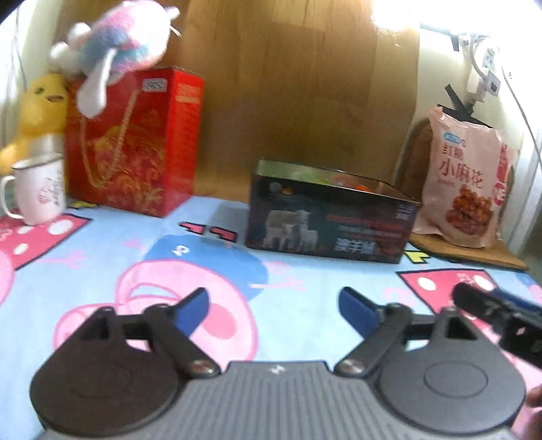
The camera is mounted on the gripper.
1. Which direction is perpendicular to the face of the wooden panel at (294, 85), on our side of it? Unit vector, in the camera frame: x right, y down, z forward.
x=-0.05, y=0.43, z=-0.90
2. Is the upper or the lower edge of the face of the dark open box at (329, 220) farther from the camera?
The lower edge
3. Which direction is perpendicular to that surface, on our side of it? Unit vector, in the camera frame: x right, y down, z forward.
x=0.02, y=0.37, z=-0.93
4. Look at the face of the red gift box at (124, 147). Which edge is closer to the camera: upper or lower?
The upper edge
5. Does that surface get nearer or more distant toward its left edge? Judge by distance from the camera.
More distant
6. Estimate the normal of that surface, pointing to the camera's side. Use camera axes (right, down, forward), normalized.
x=-0.11, y=0.38, z=-0.92
